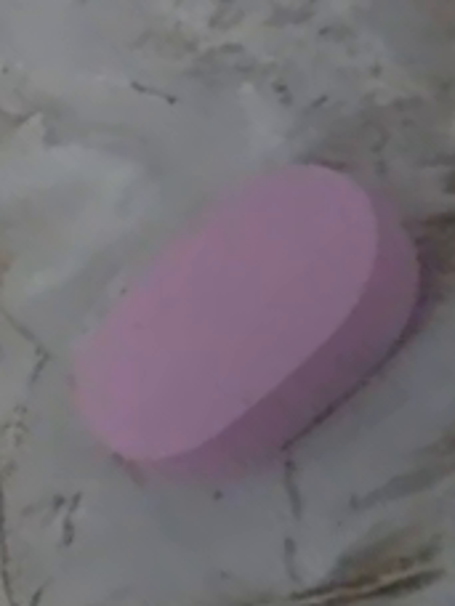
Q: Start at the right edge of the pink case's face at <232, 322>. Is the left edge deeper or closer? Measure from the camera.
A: Deeper
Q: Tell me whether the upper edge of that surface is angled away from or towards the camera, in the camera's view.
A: Away from the camera
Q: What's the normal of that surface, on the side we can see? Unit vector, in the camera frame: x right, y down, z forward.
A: (-0.47, -0.33, -0.82)
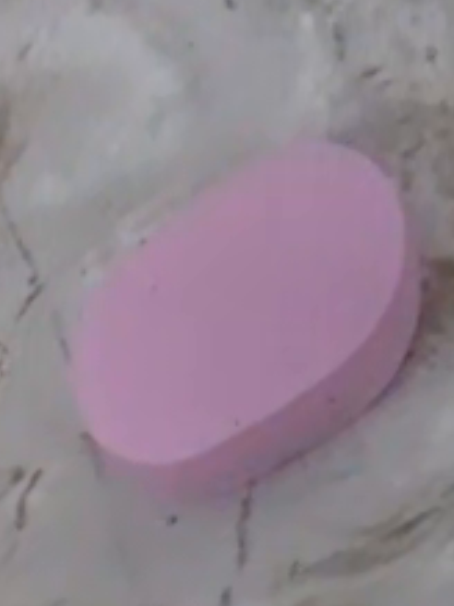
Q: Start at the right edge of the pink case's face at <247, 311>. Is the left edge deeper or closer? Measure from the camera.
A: Deeper
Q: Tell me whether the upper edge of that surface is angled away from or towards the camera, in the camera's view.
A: Away from the camera
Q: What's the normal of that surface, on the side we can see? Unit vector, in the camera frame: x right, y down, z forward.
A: (-0.29, -0.43, -0.85)
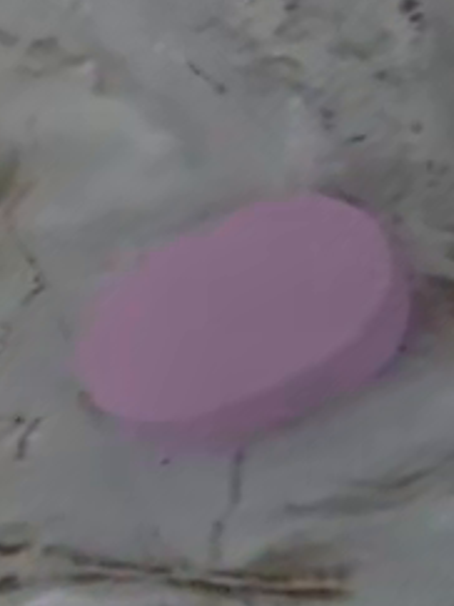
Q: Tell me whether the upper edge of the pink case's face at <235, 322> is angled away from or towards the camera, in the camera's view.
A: Away from the camera
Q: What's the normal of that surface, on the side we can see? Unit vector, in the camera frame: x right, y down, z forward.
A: (-0.27, -0.38, -0.89)
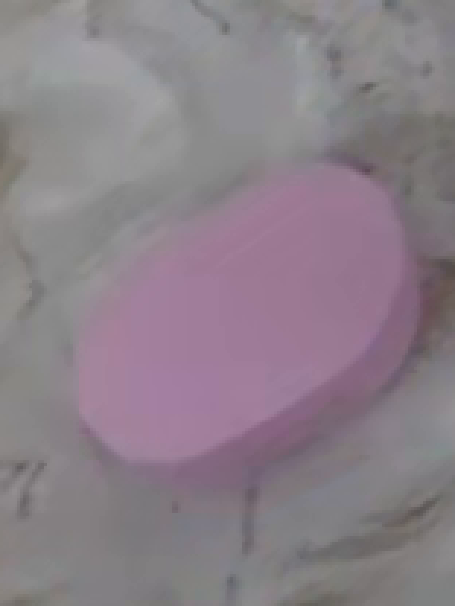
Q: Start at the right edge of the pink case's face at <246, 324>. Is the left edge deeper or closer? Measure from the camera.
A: Deeper
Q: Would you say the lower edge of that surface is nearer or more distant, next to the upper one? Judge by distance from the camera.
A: Nearer
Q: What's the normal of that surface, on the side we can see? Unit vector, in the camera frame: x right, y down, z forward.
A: (-0.29, -0.38, -0.88)
